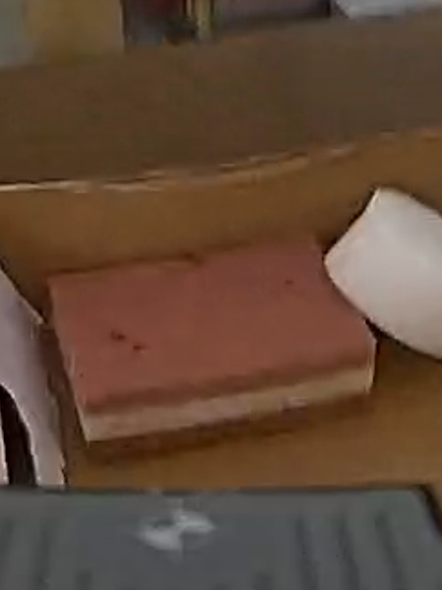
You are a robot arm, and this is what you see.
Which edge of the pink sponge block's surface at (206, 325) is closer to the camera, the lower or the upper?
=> the lower edge
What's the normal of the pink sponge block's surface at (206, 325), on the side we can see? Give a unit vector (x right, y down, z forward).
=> (-0.02, -0.77, -0.63)
